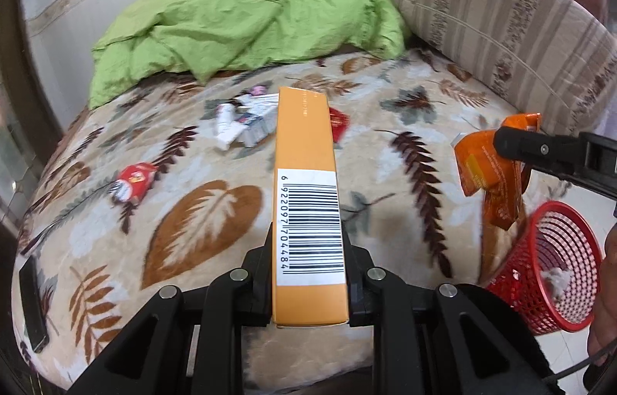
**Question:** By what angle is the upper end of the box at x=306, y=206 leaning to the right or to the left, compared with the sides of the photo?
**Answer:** 3 degrees left

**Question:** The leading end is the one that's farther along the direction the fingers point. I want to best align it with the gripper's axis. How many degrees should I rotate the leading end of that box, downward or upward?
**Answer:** Turn it 45 degrees down

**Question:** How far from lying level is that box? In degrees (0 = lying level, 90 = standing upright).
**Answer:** 18 degrees

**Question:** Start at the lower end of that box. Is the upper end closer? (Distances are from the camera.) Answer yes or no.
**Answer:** No

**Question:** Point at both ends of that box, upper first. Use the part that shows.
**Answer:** x=299, y=86 and x=313, y=326

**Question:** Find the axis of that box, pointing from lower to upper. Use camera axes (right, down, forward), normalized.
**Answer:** [-0.06, -0.92, 0.38]

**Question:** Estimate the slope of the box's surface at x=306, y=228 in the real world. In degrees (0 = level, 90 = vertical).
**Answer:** 20 degrees

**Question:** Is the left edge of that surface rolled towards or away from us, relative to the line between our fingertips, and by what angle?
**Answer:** 8 degrees towards

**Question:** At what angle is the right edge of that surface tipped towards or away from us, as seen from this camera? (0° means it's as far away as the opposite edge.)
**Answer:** 9 degrees away

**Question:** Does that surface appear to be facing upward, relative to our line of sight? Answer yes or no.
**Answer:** Yes

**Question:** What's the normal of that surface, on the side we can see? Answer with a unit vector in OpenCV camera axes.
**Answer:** [0.15, -0.38, -0.91]

